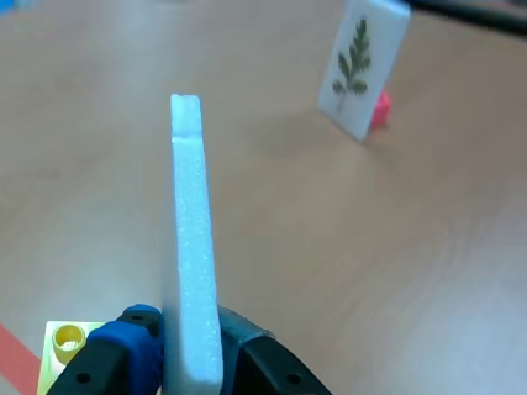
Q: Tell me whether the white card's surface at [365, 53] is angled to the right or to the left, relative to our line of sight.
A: left
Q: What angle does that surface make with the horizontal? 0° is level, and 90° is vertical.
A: 79 degrees
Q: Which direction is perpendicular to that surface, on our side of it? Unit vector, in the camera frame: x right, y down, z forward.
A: (-0.75, 0.15, -0.64)
